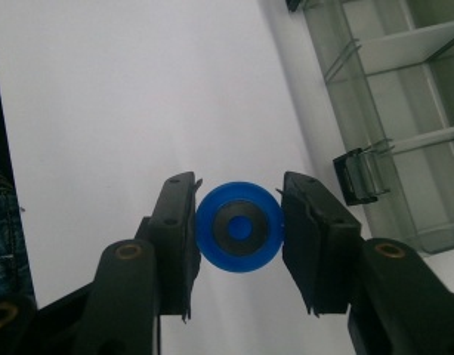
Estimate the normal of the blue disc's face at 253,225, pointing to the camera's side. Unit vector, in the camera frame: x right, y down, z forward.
x=0.07, y=0.02, z=-1.00
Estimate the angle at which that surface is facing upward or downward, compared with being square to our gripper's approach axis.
upward by 17 degrees
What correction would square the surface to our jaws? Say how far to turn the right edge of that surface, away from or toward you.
turn it toward me by 1 degree
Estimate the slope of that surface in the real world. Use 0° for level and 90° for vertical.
9 degrees
